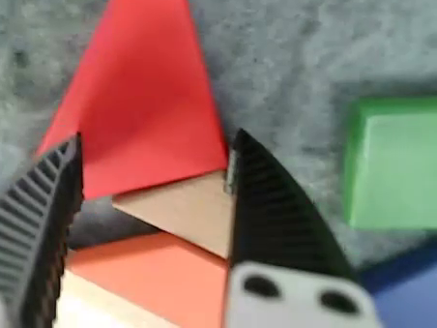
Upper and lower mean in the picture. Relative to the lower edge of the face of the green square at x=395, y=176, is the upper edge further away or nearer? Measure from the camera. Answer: nearer
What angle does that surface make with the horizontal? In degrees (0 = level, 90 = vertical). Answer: 4°
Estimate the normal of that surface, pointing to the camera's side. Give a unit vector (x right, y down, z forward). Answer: [0.05, 0.52, -0.85]
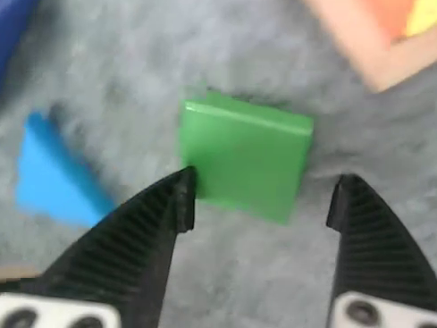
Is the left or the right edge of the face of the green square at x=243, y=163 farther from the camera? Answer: the left edge
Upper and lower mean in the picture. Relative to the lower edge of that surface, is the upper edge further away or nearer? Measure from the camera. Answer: nearer
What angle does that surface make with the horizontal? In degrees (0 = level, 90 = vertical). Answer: 7°
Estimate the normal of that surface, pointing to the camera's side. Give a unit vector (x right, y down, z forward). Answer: [-0.20, 0.64, -0.74]
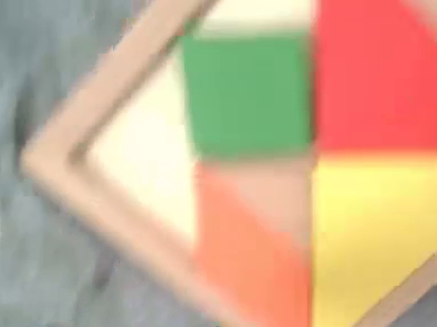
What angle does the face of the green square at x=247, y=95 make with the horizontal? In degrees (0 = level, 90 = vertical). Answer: 2°
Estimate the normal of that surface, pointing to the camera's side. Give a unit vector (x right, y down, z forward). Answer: [-0.03, 0.09, -1.00]
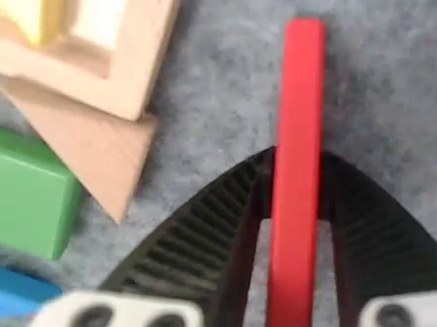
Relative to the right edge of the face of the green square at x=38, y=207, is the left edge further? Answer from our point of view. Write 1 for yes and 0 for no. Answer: 1
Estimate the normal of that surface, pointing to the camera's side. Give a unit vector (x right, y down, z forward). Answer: [-0.19, 0.58, -0.79]
